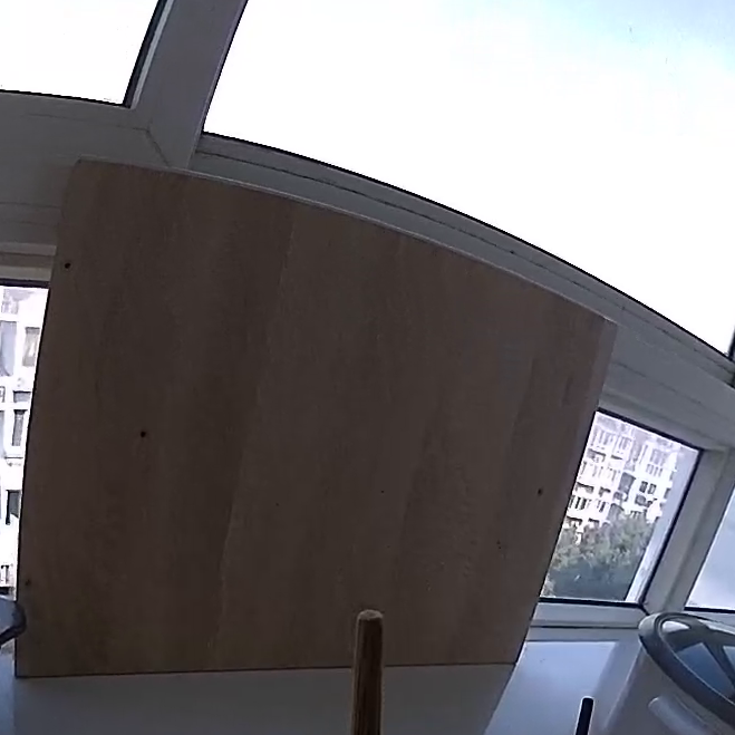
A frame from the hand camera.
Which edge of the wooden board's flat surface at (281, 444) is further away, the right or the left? The right edge.
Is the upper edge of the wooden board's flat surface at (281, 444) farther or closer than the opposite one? Closer.
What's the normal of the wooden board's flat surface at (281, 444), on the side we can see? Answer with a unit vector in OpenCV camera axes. [0.49, 0.10, -0.87]
